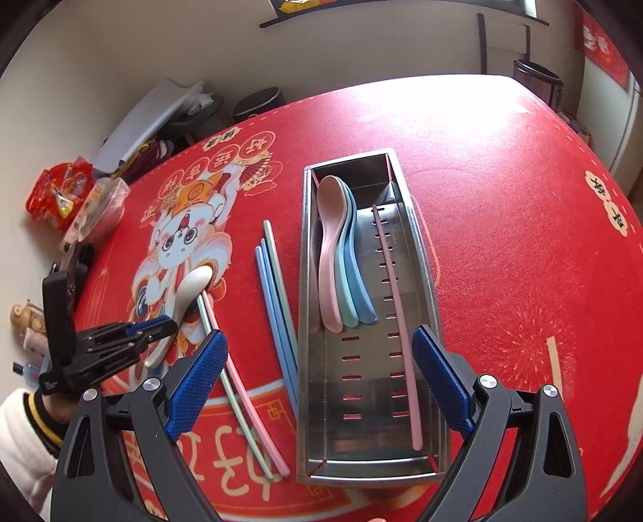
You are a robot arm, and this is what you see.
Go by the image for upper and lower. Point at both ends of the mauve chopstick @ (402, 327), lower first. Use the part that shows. (417, 450) and (373, 205)
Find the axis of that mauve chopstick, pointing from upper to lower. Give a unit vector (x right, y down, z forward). [0.07, 0.85, -0.52]
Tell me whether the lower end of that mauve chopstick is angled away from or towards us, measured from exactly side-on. towards
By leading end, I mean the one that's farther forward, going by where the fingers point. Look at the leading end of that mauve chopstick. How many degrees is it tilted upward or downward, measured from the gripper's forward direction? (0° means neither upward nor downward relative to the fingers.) up by 45 degrees
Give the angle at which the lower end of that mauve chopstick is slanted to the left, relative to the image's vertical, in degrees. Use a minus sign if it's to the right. -10
